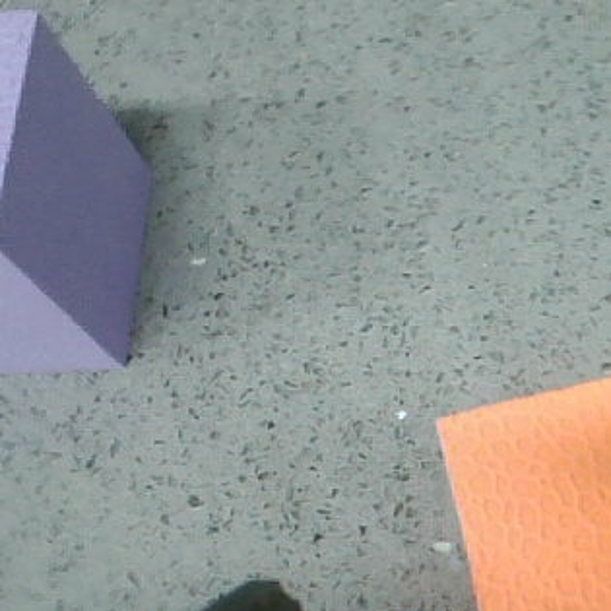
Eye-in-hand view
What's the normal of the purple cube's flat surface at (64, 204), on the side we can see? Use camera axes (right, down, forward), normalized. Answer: (0.97, -0.05, -0.23)
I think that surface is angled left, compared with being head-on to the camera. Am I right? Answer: Nope.
